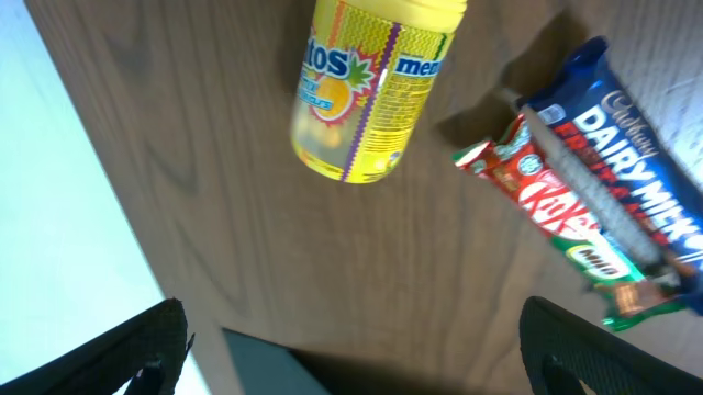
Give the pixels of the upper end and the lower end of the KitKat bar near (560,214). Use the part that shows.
(485,129) and (654,321)

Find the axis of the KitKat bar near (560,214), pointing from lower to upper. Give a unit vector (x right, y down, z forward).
[-0.69, -0.71, -0.12]

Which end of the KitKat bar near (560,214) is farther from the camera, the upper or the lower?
lower

